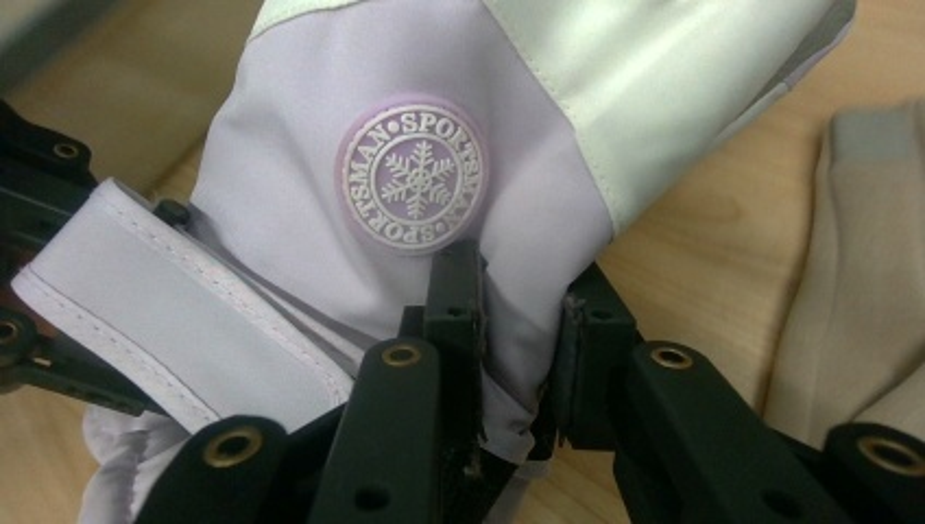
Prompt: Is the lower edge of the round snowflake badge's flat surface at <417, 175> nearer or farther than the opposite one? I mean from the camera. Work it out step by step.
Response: Normal (right, down, forward): x=0.14, y=0.40, z=-0.91
Result: Farther

